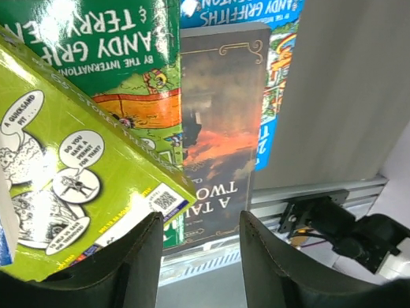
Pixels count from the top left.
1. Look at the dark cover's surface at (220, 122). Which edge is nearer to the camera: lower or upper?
the upper edge
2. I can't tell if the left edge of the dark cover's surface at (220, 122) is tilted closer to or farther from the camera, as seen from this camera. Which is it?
closer to the camera
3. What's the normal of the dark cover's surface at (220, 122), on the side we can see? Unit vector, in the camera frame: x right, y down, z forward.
(0.31, 0.54, -0.78)
